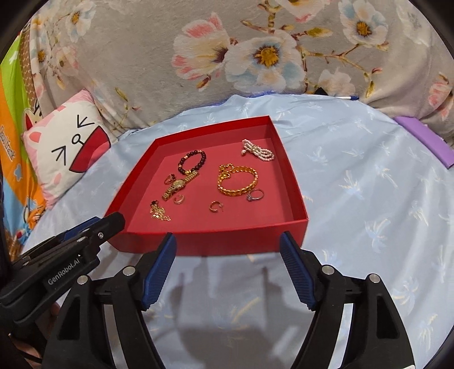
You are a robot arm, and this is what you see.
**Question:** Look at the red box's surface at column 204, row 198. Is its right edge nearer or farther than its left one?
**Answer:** nearer

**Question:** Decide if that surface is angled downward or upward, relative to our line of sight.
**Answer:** upward

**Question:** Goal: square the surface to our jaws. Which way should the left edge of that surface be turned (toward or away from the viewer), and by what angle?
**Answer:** turn it toward the viewer by 12°

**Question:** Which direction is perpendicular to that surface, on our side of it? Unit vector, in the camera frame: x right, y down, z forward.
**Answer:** [-0.21, -0.72, -0.66]

